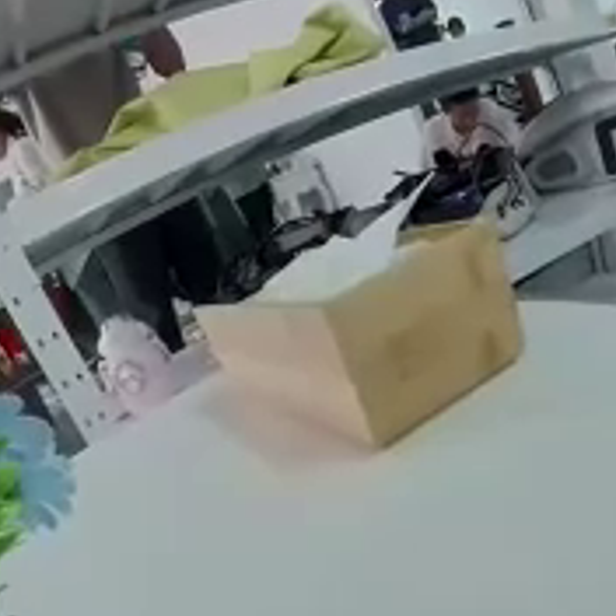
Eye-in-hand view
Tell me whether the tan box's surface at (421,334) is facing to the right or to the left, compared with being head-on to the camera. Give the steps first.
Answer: Normal (right, down, forward): [0.44, -0.01, -0.90]
Result: Right.
